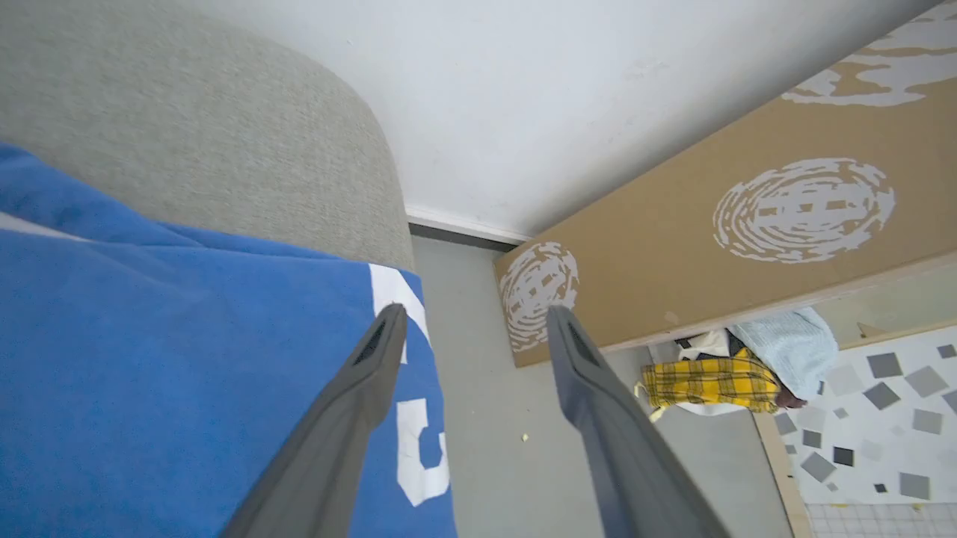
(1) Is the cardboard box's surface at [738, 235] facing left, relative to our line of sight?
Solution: Yes.
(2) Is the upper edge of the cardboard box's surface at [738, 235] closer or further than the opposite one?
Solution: Further.
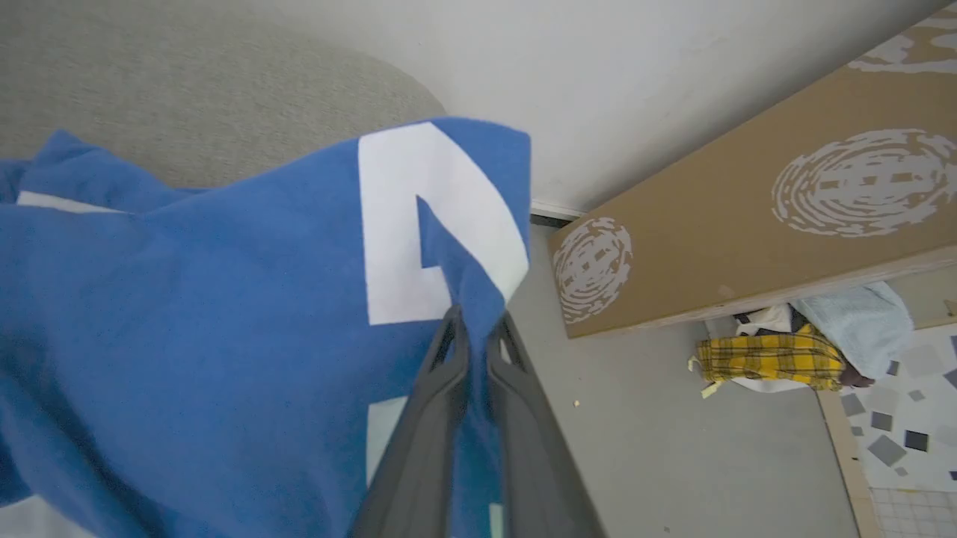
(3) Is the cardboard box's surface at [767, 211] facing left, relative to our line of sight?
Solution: Yes.
